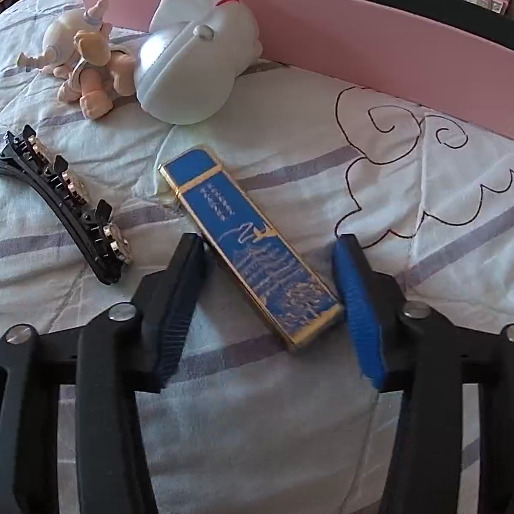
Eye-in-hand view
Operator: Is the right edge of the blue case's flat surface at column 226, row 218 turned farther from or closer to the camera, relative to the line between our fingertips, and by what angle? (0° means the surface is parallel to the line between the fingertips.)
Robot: 1 deg closer
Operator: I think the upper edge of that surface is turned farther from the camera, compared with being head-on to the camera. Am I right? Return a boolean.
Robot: True
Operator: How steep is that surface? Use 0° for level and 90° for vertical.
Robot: 4 deg
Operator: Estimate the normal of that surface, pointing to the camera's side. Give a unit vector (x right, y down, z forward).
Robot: [-0.04, -0.42, -0.91]
